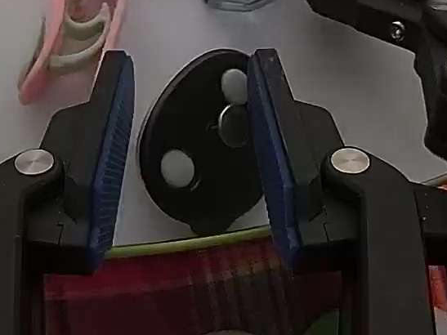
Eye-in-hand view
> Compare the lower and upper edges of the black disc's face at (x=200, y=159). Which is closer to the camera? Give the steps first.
Normal (right, down, forward): x=0.29, y=0.41, z=-0.87
Result: the upper edge
